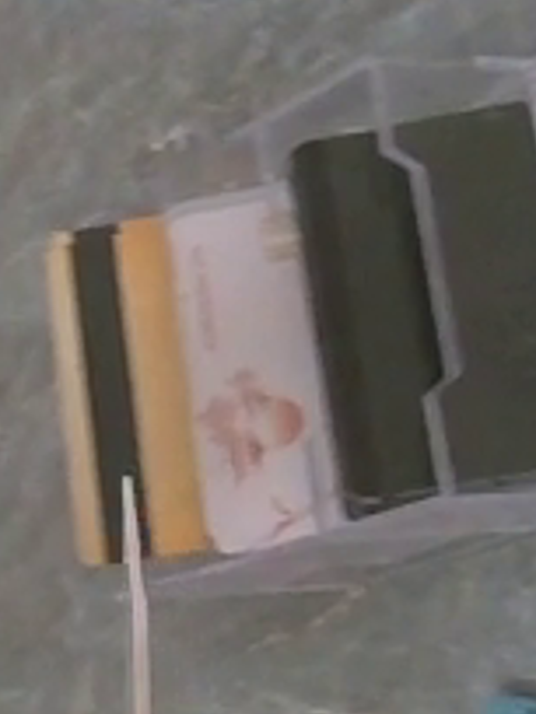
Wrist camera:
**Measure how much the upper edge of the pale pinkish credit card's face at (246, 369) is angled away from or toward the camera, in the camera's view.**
16° away from the camera

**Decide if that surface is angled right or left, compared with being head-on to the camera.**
left

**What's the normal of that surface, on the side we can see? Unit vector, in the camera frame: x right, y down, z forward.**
x=-0.25, y=-0.28, z=-0.93

